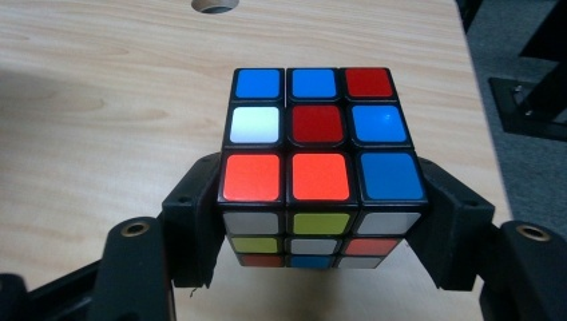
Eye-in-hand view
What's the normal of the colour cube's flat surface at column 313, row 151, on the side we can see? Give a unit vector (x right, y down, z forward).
(0.00, -0.53, -0.85)
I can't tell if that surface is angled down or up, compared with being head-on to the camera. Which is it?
up
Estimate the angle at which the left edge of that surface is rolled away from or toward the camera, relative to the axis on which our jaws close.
away from the camera by 1°
